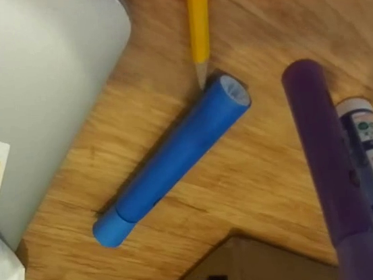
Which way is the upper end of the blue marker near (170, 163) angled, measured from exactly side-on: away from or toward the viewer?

toward

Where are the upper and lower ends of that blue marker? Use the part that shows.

(241, 84) and (99, 243)

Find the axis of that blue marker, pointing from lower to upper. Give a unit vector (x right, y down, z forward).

x=0.57, y=-0.64, z=-0.52

